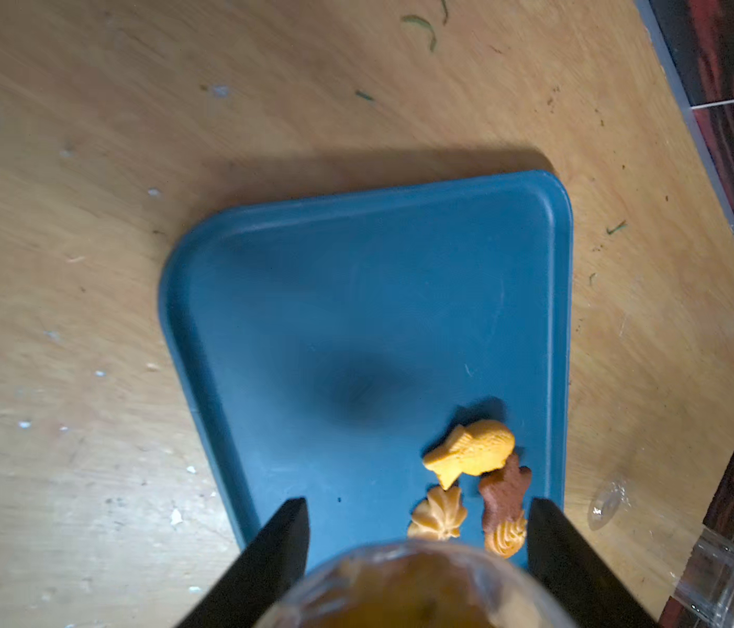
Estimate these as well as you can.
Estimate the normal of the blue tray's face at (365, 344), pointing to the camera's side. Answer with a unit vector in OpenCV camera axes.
(0.41, 0.23, -0.88)
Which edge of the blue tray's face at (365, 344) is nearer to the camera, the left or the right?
Left
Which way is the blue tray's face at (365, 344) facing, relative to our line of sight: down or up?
Down
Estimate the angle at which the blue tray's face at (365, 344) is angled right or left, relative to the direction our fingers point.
Right by 32 degrees
